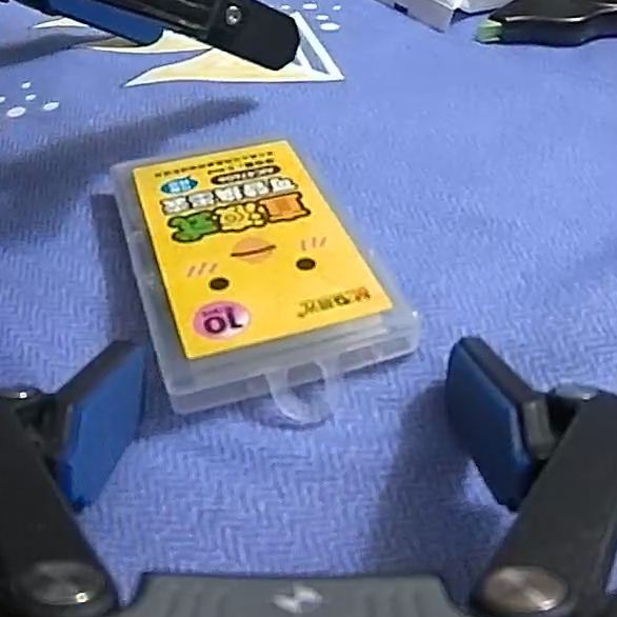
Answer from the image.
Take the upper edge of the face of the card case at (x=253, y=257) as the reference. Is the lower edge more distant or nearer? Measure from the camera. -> Nearer.
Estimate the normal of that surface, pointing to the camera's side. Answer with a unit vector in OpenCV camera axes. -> (-0.05, -0.74, -0.68)
